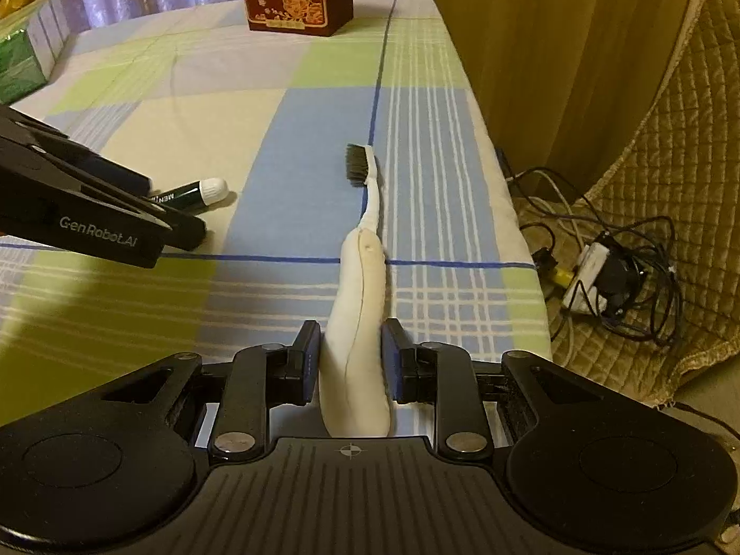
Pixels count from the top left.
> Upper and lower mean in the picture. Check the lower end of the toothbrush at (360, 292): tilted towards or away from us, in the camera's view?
Towards
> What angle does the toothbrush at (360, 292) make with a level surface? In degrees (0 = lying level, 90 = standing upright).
17 degrees
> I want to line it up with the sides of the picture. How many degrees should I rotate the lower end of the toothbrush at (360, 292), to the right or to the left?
Turn it 6 degrees right
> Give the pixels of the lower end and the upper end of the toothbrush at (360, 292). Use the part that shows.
(343, 437) and (376, 145)
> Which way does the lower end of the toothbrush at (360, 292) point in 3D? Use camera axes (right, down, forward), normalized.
[-0.06, 0.64, -0.76]
